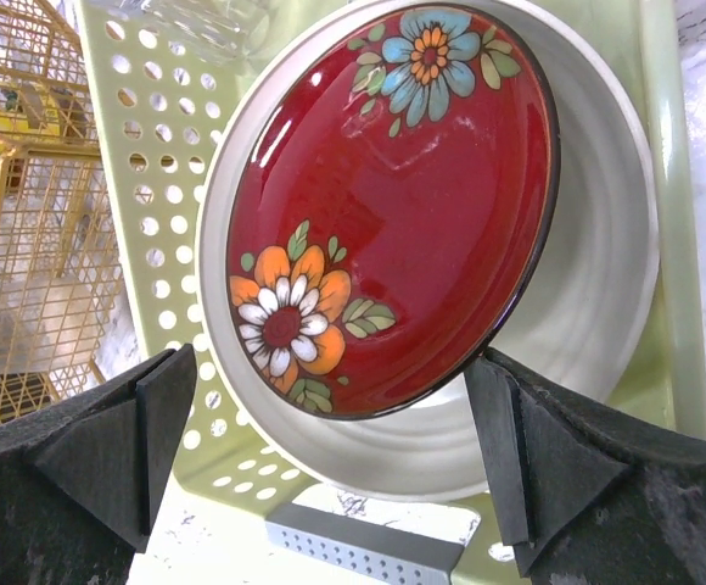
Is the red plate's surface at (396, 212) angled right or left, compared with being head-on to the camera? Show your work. Normal (right, down, forward): x=-0.66, y=-0.05, z=-0.75
Result: left
